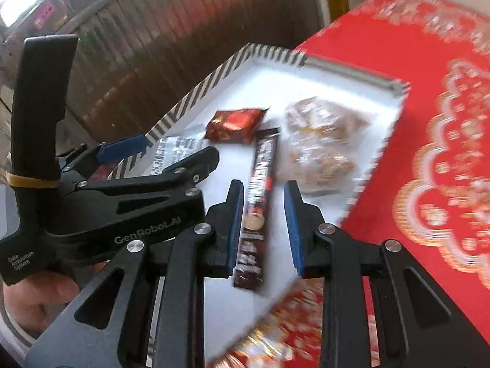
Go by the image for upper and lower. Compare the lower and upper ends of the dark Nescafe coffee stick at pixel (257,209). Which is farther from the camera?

Upper

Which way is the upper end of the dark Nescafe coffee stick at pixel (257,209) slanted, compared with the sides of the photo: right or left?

Right

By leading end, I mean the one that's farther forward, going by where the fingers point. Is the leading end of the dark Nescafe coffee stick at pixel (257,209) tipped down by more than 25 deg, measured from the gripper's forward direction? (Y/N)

N

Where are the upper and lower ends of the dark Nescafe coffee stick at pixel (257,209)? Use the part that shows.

(269,127) and (246,290)

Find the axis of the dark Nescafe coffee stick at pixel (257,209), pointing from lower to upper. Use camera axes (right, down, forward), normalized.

(0.16, -0.92, 0.36)

